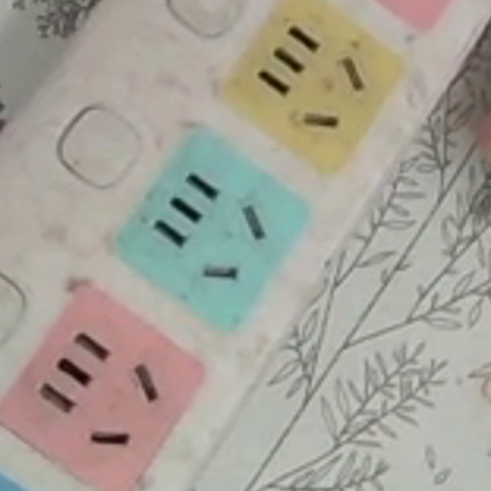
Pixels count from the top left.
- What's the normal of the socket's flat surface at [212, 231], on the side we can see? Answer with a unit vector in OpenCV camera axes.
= x=0.26, y=0.00, z=-0.97
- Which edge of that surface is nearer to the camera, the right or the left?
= left
